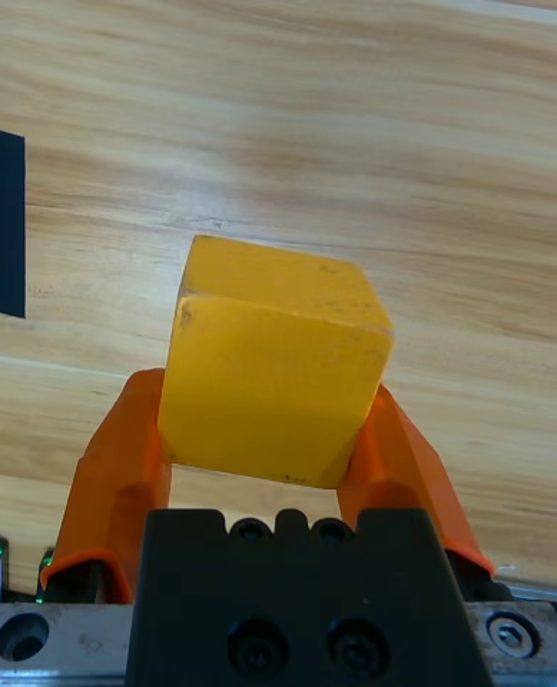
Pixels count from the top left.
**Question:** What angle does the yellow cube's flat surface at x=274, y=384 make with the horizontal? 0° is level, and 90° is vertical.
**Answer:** 3 degrees

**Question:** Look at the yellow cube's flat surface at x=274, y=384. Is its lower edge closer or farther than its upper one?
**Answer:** farther

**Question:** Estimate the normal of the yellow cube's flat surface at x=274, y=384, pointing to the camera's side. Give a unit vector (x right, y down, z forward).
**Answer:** [0.05, 0.44, -0.90]

